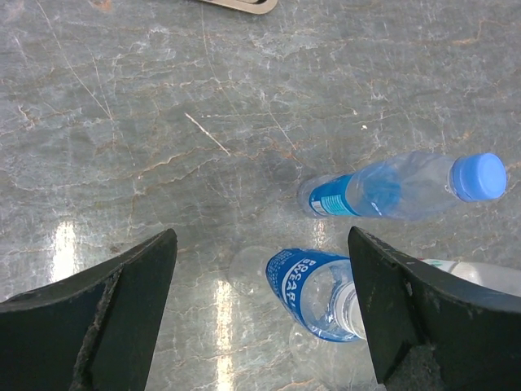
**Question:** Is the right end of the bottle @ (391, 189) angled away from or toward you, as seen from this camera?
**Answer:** Toward

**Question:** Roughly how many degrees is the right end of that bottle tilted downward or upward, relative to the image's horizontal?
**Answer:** Up by 8°

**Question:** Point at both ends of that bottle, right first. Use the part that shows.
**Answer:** (506, 174) and (298, 201)

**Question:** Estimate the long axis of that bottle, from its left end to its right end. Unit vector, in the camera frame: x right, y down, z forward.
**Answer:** (0.55, -0.10, -0.83)

